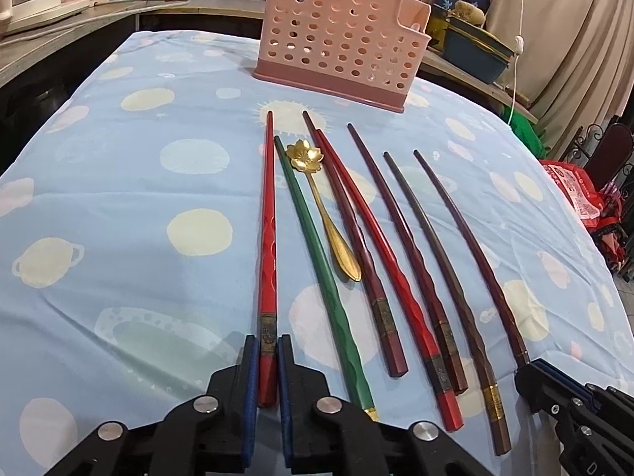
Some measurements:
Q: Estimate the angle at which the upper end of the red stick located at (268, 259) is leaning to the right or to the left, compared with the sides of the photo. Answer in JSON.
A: {"direction": "none", "degrees": 0}
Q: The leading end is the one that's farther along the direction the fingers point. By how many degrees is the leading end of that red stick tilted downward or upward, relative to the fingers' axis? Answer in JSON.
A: {"direction": "up", "degrees": 37}
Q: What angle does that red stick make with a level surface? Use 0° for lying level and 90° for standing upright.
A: 1 degree
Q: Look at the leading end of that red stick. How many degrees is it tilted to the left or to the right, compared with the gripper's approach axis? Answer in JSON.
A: {"direction": "right", "degrees": 1}
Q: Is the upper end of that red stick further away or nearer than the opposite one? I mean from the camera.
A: Further away
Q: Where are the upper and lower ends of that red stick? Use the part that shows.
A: (269, 111) and (267, 407)
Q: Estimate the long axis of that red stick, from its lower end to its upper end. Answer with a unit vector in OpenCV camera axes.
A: x=-0.10, y=-0.74, z=0.67
